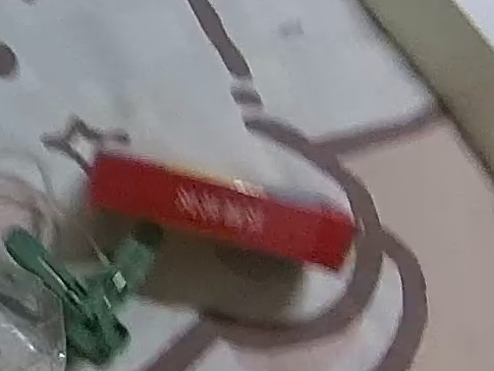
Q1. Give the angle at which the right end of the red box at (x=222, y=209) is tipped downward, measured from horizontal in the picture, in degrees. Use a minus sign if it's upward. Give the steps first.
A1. Ends: right (x=352, y=246); left (x=90, y=176)
Result: 15

